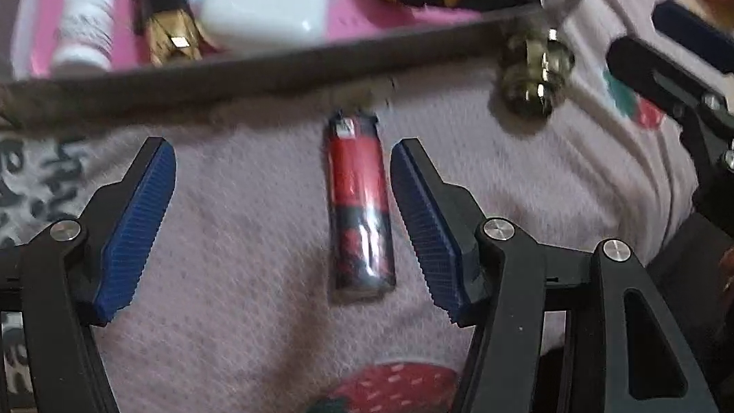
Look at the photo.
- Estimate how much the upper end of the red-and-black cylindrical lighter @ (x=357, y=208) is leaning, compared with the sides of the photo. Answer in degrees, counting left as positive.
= 4
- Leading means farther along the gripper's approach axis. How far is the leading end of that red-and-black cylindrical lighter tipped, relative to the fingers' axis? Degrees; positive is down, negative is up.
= -33
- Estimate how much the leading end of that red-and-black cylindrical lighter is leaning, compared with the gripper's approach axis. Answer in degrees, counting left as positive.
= 0
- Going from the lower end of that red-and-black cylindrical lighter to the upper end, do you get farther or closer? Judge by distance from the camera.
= farther
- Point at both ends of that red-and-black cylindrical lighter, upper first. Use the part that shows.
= (x=349, y=113) and (x=363, y=302)
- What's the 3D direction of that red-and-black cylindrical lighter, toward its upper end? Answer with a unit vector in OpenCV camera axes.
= [-0.10, -0.95, 0.30]
